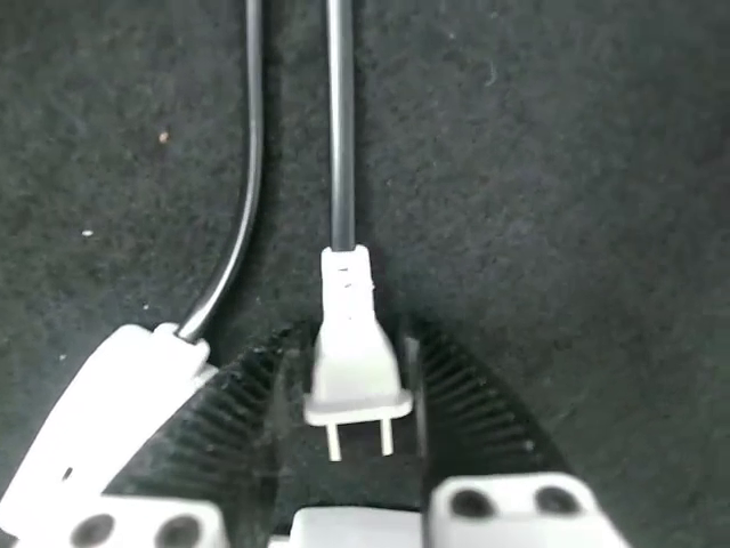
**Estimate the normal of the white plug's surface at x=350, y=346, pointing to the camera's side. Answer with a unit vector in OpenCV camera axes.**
(0.01, 0.25, -0.97)

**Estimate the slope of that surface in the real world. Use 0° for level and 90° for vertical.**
10°.

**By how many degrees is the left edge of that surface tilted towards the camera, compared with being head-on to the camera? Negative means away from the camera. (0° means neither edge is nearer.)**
-1

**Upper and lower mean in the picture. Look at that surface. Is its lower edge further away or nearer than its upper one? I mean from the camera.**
Further away.

